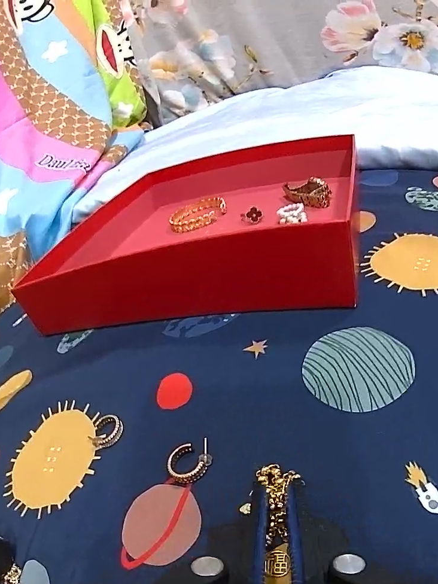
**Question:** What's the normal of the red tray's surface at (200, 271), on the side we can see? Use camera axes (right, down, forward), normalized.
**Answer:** x=-0.29, y=0.60, z=-0.75

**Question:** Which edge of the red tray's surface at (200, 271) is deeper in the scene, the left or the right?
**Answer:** the left edge

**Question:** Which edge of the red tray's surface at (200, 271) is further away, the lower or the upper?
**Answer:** the lower edge

